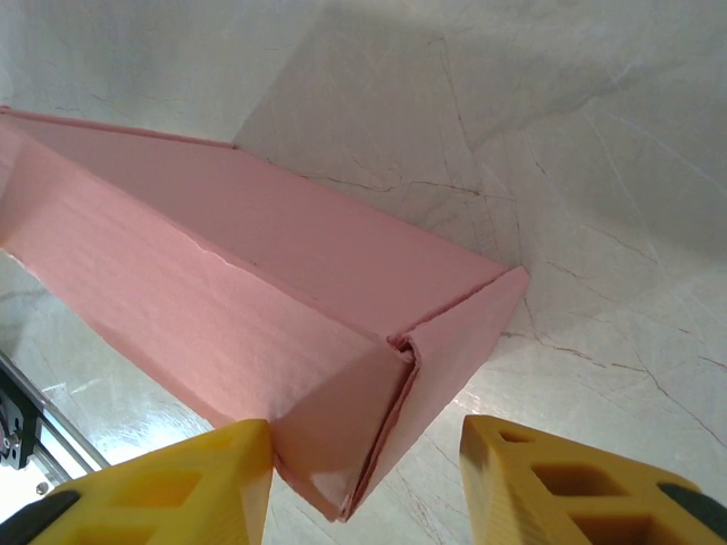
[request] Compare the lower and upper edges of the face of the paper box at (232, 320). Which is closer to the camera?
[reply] The upper edge
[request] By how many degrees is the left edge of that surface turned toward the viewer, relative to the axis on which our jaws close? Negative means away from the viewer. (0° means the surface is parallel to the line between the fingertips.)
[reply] -28
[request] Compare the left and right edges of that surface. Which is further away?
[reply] The left edge
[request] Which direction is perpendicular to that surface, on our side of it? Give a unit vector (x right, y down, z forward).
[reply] (-0.46, 0.13, -0.88)
